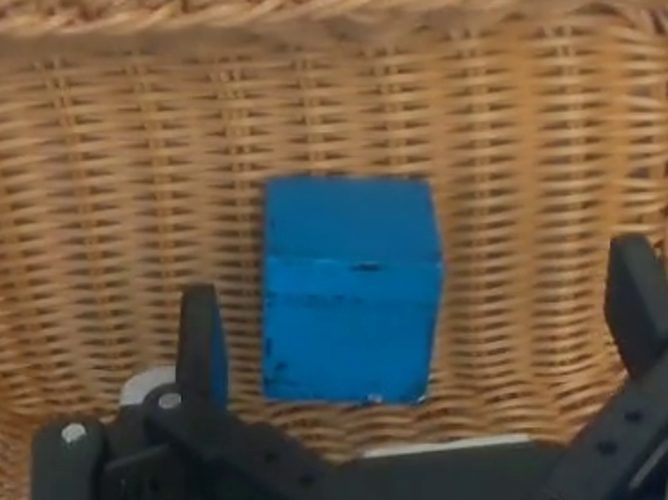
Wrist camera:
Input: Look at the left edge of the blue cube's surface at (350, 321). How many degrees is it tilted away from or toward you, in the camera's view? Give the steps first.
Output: Normal (right, down, forward): (-0.01, 0.48, -0.88)
Result: 0 degrees.
